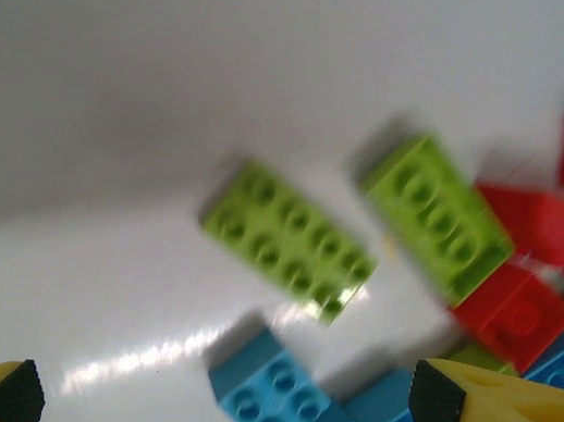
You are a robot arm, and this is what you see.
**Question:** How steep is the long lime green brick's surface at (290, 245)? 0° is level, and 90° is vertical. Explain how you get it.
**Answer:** Normal (right, down, forward): (0.33, 0.15, -0.93)
Up: (0.34, 0.17, -0.93)
Result: 1 degree

